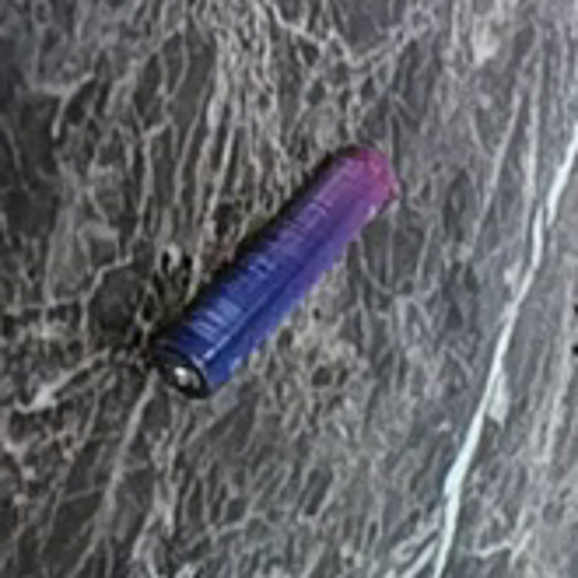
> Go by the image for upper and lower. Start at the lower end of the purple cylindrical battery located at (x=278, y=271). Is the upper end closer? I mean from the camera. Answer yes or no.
no
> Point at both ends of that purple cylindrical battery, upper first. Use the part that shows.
(x=380, y=153) and (x=171, y=384)
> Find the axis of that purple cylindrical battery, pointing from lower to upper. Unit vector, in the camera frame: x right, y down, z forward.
[0.56, -0.63, 0.53]
